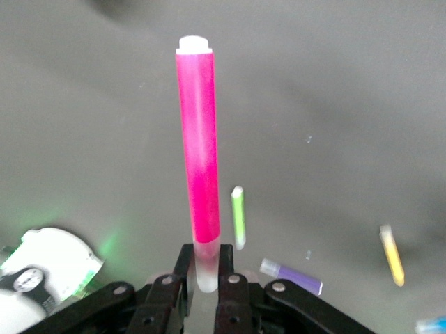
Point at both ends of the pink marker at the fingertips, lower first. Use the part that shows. column 209, row 291 and column 193, row 36
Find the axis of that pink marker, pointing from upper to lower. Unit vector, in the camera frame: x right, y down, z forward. [0.02, 0.91, 0.41]
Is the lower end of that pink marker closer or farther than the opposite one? Farther
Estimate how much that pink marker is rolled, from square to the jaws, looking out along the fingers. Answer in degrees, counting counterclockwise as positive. 0
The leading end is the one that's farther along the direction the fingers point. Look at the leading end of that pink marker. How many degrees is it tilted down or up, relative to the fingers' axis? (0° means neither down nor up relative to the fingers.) Down by 70°
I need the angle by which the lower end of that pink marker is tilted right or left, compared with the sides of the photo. Right by 4°
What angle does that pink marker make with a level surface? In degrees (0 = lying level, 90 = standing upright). 10°
